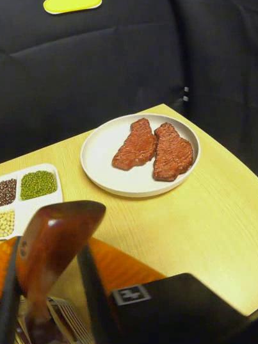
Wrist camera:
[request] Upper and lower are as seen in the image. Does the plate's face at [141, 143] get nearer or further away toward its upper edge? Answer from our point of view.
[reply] further away
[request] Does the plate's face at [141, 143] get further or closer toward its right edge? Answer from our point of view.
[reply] closer
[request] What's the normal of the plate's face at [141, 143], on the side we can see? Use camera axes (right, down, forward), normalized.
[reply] (-0.20, -0.62, -0.76)
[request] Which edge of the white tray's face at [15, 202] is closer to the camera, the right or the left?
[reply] the right edge
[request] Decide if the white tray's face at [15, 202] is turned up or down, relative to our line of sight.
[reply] up
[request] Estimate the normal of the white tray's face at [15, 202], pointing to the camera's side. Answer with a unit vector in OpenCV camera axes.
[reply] (-0.13, -0.66, -0.74)
